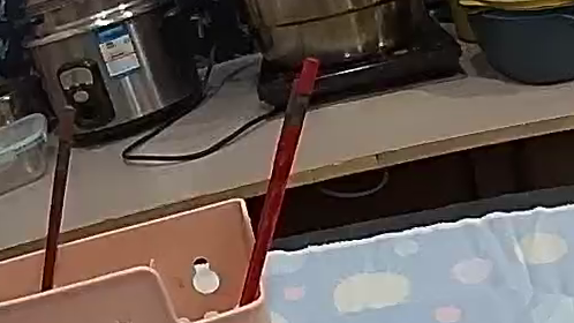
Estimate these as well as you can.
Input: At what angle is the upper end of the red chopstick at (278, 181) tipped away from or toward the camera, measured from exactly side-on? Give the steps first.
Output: Ends: upper (309, 56); lower (245, 306)
Axis, lower to upper (right, down, forward): x=0.25, y=-0.97, z=-0.04
Result: toward the camera by 4°
